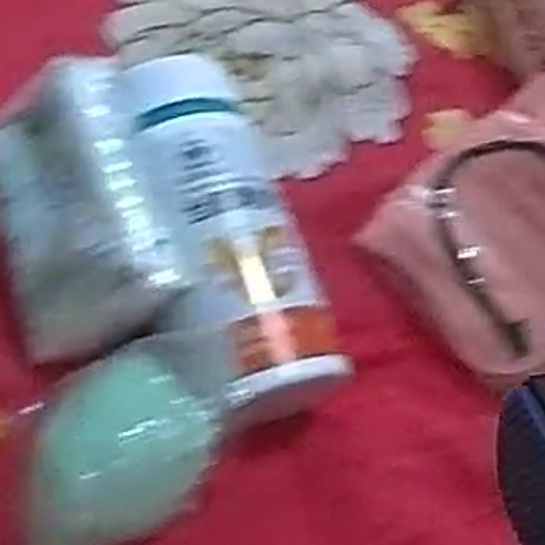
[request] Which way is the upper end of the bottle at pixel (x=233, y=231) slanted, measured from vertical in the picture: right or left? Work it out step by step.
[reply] Ends: upper (x=164, y=53); lower (x=303, y=410)
Result: left
